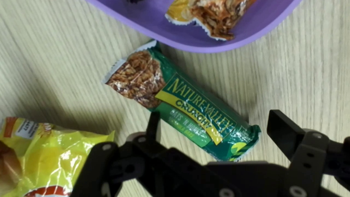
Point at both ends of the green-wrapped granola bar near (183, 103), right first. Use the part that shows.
(248, 154) and (120, 55)
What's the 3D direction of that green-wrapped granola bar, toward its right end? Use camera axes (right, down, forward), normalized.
(0.77, 0.60, 0.20)
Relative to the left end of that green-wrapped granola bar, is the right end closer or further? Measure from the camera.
further
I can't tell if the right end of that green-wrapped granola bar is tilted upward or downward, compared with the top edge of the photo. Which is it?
down
